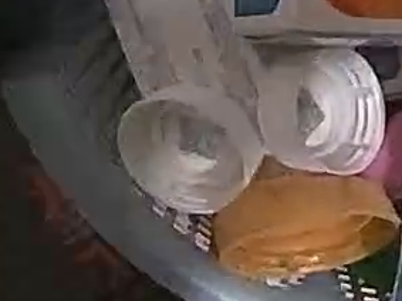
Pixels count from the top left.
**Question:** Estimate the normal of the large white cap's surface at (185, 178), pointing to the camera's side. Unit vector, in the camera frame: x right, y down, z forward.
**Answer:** [-0.24, 0.21, -0.95]

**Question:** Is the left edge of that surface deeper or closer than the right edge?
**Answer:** Deeper.

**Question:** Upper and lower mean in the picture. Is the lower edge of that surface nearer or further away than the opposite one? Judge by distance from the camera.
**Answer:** Further away.

